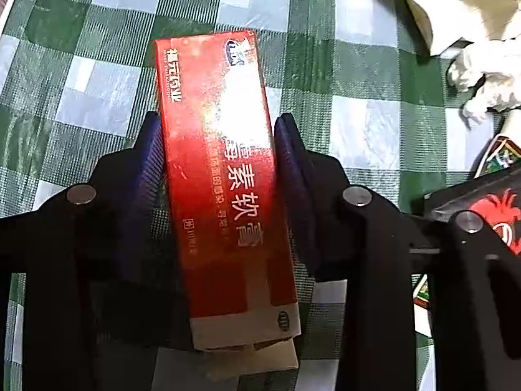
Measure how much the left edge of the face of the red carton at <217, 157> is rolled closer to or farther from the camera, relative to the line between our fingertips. 1° farther from the camera
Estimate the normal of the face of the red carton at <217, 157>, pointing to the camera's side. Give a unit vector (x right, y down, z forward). (0.10, 0.05, -0.99)
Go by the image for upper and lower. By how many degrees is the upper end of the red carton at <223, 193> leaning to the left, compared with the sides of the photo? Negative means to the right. 8
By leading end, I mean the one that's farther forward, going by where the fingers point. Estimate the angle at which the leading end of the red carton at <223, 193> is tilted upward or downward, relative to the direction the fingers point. 53° upward
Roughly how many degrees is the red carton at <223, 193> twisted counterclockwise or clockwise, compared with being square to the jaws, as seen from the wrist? 9° counterclockwise
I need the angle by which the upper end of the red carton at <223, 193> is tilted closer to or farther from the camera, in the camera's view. 4° closer to the camera
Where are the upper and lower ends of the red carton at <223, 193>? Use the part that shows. <202, 34> and <245, 348>
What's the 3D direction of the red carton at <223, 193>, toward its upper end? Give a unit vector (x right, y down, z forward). (-0.15, -0.99, -0.07)
